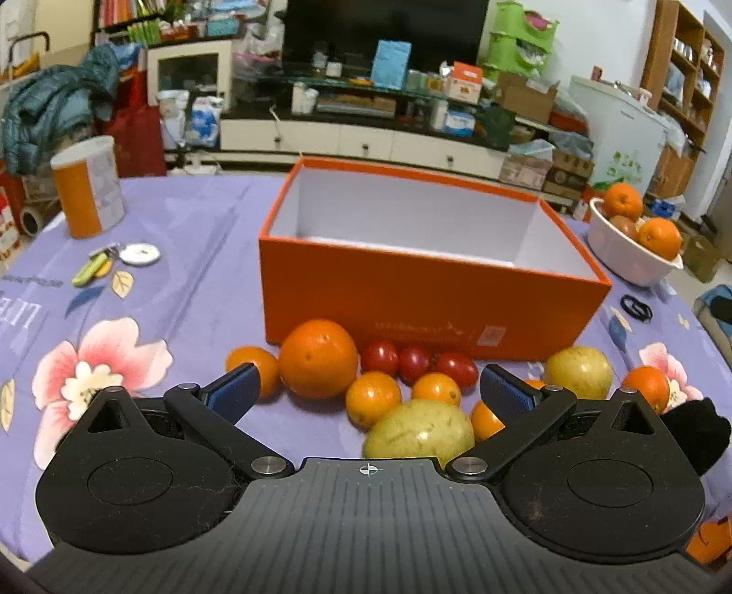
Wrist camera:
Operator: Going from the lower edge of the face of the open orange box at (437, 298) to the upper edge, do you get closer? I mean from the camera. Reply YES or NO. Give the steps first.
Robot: Normal (right, down, forward): [0.03, 0.64, -0.77]
Result: YES
